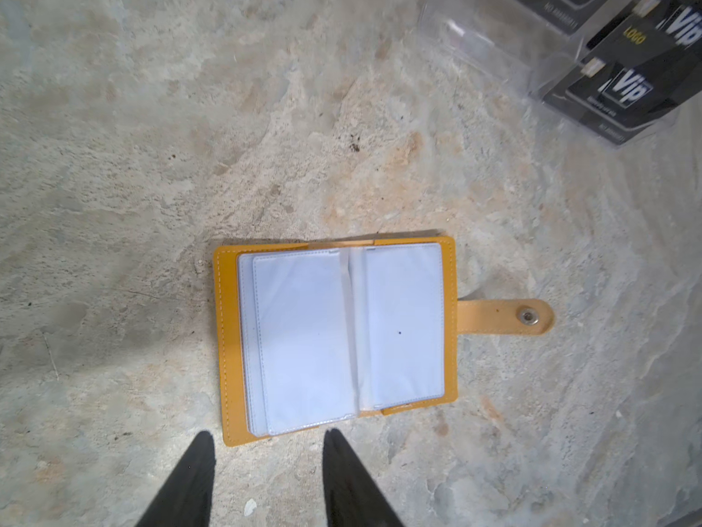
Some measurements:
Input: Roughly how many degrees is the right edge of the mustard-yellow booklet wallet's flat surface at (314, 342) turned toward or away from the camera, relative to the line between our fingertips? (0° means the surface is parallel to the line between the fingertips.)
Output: 11 deg away
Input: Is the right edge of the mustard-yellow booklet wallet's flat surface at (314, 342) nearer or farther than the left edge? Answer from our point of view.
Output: farther
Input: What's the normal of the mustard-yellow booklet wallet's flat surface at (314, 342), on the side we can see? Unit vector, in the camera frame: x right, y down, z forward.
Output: x=0.43, y=-0.02, z=-0.90
